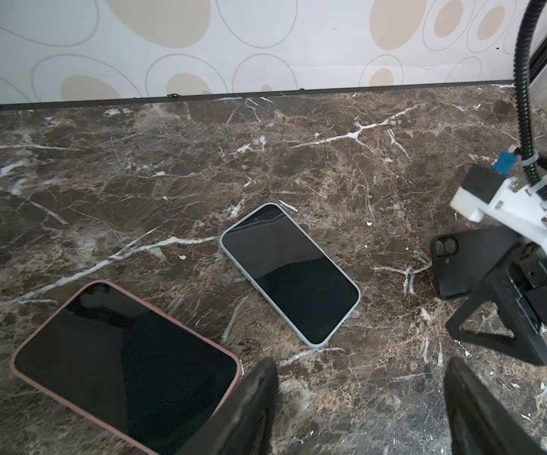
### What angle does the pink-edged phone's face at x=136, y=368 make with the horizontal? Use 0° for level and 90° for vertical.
2 degrees

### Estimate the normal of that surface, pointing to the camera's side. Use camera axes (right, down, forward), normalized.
x=-0.06, y=-0.46, z=-0.88

